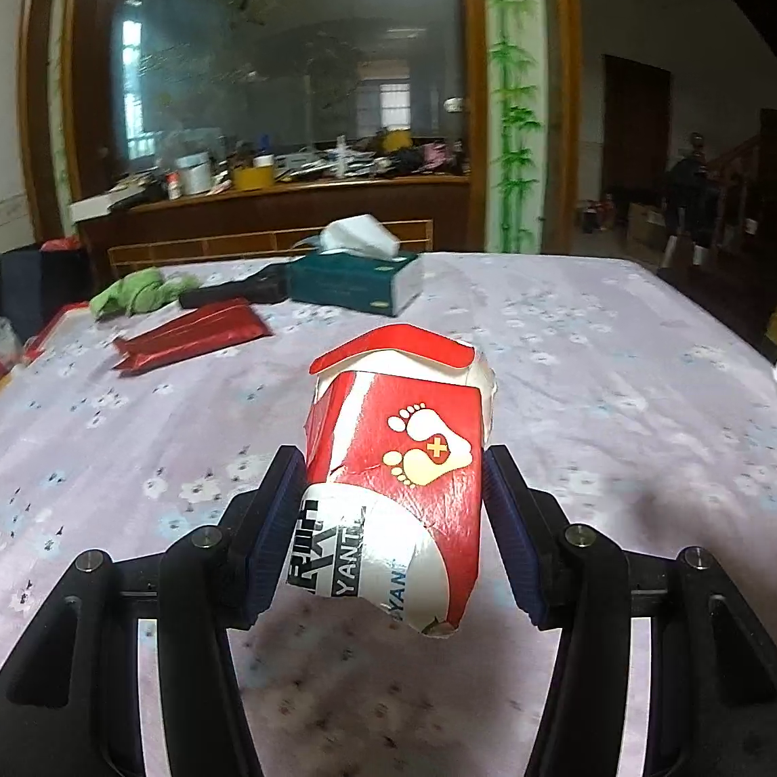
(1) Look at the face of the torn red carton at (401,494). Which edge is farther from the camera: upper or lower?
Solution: The upper edge.
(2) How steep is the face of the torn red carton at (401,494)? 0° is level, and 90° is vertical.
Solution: 30 deg.
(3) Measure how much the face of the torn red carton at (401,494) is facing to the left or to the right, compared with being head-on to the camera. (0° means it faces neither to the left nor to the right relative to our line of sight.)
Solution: 8 deg to the right.
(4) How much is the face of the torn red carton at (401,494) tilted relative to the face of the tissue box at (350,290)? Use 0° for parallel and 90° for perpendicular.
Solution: 62 deg.
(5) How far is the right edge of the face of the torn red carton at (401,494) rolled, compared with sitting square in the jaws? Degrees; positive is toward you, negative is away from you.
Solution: -6
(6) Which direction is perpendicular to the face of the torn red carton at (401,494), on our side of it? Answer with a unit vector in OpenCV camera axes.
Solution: [0.11, -0.42, -0.90]
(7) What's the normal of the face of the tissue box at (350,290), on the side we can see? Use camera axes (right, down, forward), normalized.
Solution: [-0.41, 0.47, -0.78]
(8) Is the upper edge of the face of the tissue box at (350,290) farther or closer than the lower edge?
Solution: Closer.
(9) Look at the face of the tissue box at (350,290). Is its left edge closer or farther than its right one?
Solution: Farther.
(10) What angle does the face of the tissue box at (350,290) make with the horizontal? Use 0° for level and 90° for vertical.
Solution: 85 deg.
